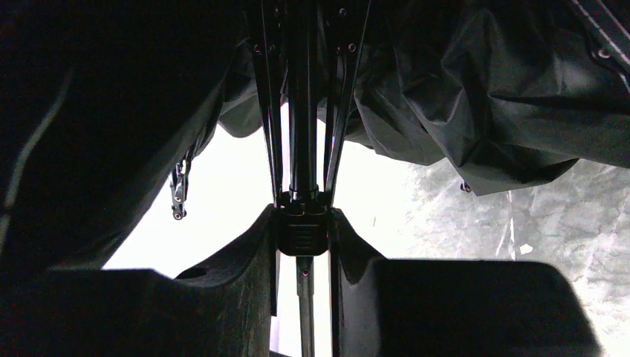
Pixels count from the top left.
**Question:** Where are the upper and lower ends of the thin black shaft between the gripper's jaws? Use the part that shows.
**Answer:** [300, 0] and [304, 199]

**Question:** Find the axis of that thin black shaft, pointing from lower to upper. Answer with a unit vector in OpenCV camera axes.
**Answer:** [-0.01, -0.98, -0.21]

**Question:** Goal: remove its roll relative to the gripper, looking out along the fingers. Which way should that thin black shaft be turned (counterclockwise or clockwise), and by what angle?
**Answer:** Turn it 1° clockwise

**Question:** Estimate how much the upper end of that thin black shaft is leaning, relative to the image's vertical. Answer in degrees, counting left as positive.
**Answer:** 1

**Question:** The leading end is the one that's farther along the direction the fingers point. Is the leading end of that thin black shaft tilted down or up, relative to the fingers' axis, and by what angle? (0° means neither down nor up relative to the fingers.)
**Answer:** 52° up

